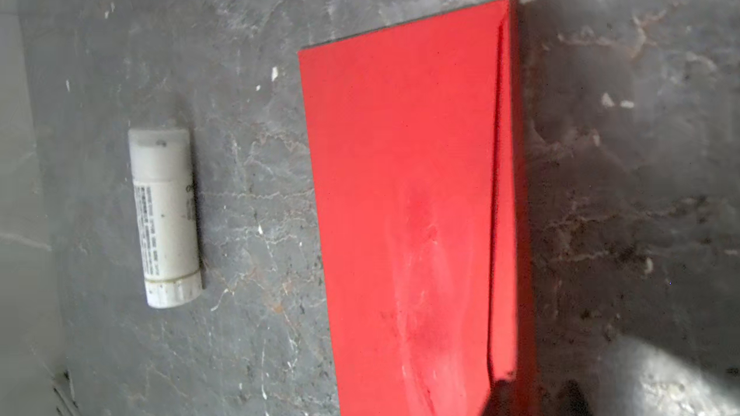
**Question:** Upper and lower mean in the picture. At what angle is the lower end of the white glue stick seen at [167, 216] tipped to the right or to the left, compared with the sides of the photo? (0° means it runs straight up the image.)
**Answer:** 3° to the right

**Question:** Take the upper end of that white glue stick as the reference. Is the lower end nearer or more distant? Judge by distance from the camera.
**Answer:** More distant

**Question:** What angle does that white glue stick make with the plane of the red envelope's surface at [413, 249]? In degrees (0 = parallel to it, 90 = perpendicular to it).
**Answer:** 2°

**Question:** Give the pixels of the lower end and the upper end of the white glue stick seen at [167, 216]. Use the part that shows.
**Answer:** [171, 307] and [162, 126]

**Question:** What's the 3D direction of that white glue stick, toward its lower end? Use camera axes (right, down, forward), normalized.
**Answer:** [-0.01, 0.97, 0.24]

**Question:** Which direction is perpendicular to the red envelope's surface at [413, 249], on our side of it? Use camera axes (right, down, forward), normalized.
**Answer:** [-0.79, 0.18, -0.58]

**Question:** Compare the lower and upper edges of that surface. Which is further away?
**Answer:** The lower edge

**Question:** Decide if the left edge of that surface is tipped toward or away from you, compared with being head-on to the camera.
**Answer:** Away from me

